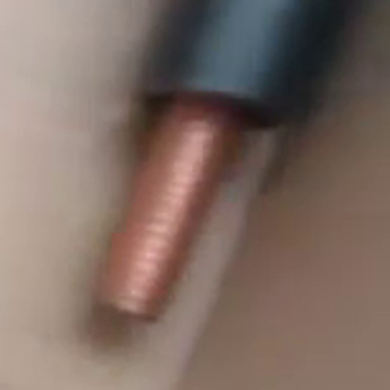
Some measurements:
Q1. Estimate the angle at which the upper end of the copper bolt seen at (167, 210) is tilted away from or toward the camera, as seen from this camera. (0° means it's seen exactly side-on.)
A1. 1 degree away from the camera

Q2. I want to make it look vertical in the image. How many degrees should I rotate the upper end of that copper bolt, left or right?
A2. turn it 21 degrees left

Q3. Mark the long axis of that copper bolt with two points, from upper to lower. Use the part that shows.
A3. (210, 98) and (126, 316)

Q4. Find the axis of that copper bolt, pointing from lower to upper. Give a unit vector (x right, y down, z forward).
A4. [0.31, -0.95, 0.03]

